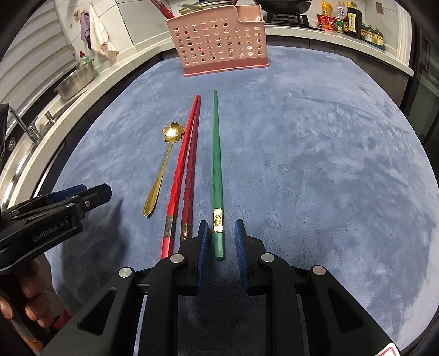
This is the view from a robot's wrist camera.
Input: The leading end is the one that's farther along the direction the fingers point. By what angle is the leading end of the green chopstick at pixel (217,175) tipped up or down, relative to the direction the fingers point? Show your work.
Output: Ends: upper (215,90); lower (220,261)
Axis, lower to upper (right, down, forward): x=-0.03, y=-0.81, z=0.58
Fingers: x=0.00, y=-0.22, z=0.98
Result: Up by 42 degrees
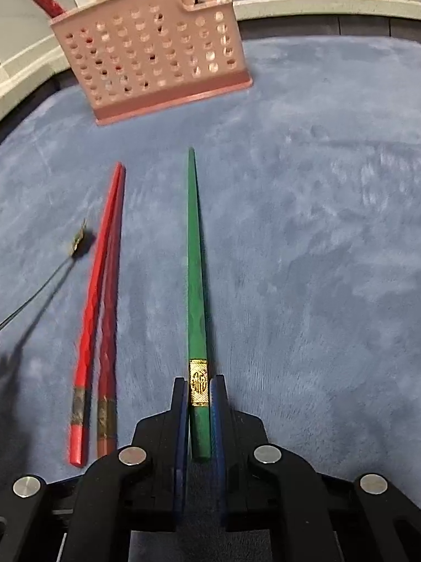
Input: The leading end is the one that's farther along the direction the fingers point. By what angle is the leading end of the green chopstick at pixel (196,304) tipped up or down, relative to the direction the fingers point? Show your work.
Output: Ends: upper (191,148); lower (202,460)
Axis, lower to upper (right, down, forward): x=-0.05, y=-0.70, z=0.71
Fingers: x=-0.03, y=-0.19, z=0.98
Result: Up by 34 degrees
